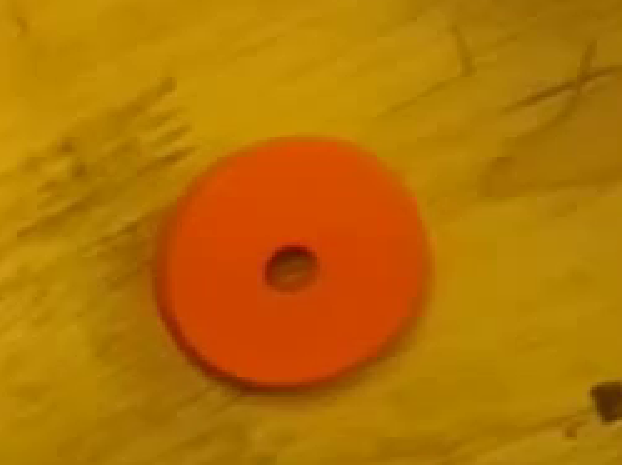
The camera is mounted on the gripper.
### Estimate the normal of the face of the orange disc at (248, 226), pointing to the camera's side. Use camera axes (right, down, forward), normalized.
x=0.19, y=0.10, z=-0.98

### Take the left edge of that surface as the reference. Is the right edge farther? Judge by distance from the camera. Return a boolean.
True

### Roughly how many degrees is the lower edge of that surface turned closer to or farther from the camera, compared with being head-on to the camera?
6° farther.

